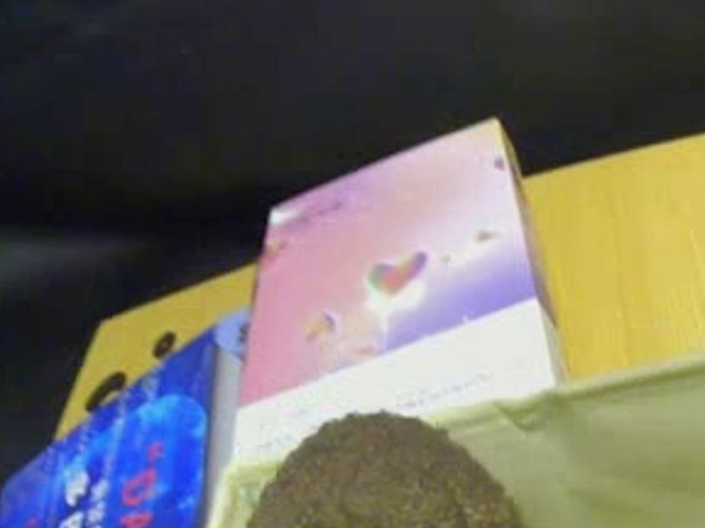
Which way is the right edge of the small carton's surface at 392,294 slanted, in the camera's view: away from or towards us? Towards us
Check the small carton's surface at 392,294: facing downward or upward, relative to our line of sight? Upward
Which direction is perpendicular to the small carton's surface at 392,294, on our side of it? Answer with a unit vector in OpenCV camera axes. (-0.55, -0.64, -0.53)
